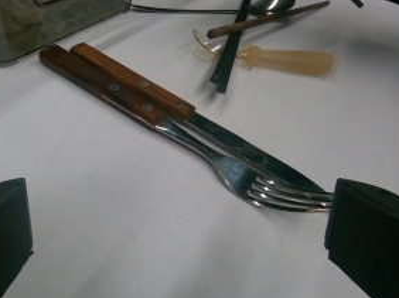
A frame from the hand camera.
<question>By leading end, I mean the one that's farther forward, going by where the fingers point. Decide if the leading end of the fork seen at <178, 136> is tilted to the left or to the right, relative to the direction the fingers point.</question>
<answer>Left</answer>
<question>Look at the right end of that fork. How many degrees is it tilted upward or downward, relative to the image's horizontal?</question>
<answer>34° down</answer>
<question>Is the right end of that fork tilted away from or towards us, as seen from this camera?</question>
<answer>Towards</answer>
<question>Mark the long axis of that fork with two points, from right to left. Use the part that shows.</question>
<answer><313, 228> and <44, 45></answer>
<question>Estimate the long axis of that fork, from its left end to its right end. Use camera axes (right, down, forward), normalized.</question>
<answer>[0.81, 0.56, -0.16]</answer>
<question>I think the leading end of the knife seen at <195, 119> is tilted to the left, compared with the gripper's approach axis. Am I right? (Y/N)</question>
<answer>Y</answer>
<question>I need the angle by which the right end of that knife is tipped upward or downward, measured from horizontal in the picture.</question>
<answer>32° down</answer>
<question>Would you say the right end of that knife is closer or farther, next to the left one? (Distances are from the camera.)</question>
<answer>Closer</answer>
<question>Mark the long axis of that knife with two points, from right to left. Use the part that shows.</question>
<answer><319, 197> and <73, 44></answer>
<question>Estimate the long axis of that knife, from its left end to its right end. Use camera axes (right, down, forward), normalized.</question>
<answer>[0.83, 0.55, -0.13]</answer>
